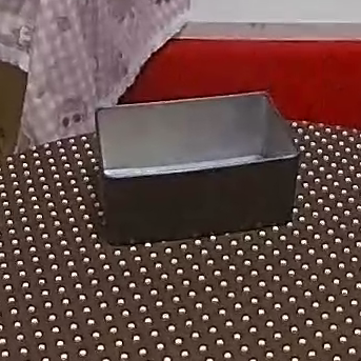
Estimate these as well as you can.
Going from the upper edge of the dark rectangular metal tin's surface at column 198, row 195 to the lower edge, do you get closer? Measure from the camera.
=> No.
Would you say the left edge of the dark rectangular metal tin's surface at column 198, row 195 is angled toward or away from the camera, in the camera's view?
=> Toward.
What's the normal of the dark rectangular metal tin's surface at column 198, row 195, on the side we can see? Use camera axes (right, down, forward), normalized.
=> (0.17, 0.61, -0.78)
